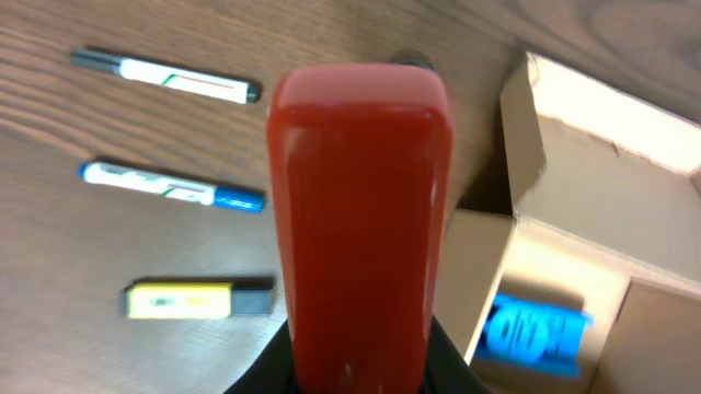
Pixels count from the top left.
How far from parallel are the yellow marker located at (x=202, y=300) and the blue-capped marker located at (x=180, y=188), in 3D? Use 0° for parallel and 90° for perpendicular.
11°
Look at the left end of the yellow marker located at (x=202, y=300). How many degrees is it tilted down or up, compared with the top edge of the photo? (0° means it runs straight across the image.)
0°
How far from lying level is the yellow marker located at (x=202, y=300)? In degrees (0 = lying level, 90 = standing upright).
2°
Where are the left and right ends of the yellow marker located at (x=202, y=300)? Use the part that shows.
(x=124, y=301) and (x=271, y=300)
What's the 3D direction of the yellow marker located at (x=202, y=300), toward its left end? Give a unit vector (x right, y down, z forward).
x=-1.00, y=-0.01, z=-0.06
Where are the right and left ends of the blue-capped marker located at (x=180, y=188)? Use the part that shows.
(x=264, y=205) and (x=79, y=168)
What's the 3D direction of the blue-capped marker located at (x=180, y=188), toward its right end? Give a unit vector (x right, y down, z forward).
x=0.97, y=0.20, z=0.10
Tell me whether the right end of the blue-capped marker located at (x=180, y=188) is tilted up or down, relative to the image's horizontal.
Down
